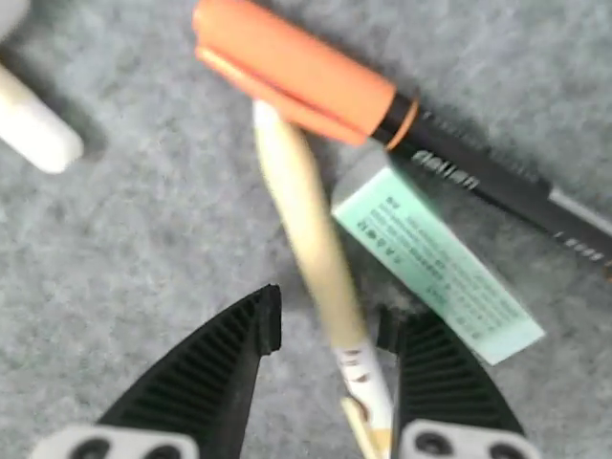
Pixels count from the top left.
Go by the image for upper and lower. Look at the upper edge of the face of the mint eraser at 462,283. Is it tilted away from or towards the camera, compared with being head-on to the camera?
towards

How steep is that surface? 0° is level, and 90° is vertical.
1°

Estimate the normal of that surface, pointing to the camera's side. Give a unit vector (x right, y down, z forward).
x=-0.09, y=0.44, z=-0.89

